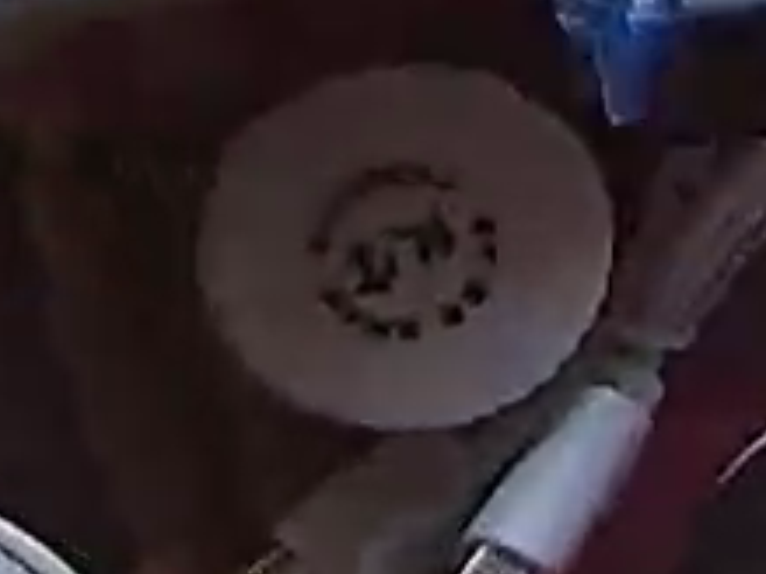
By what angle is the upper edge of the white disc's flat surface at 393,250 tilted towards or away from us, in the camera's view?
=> Towards by 2°.
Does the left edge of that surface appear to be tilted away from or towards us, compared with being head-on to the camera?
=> Towards.
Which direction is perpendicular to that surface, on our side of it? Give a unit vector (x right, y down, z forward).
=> x=0.19, y=0.04, z=-0.98
